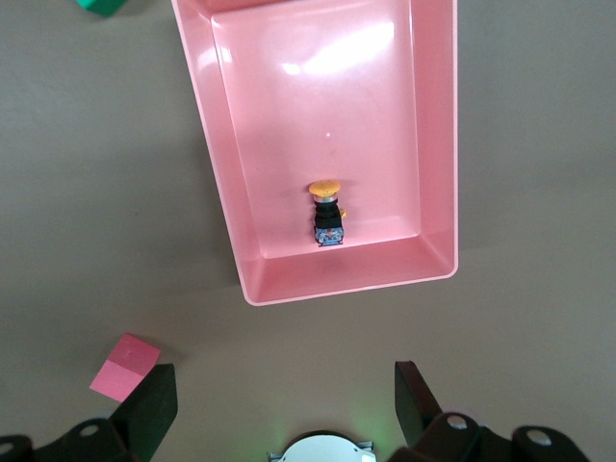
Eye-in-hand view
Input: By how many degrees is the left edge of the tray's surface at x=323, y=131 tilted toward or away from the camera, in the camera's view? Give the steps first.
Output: Normal (right, down, forward): (0.03, 0.38, -0.92)
Result: Toward by 4 degrees
